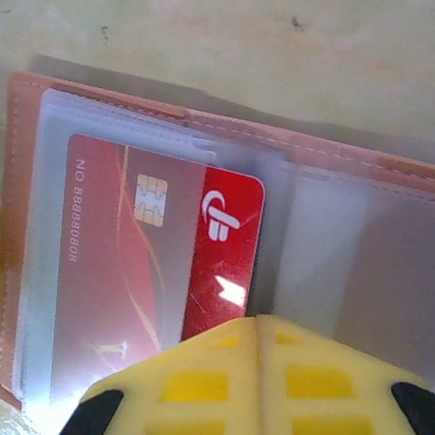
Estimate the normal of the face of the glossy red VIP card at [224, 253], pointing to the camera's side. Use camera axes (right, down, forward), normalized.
[-0.38, 0.19, -0.91]
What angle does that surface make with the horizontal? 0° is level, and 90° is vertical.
6 deg
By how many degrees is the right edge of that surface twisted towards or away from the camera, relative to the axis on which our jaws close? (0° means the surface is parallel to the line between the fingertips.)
18 deg towards
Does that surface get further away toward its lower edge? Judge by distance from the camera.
yep
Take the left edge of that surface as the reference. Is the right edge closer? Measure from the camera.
yep
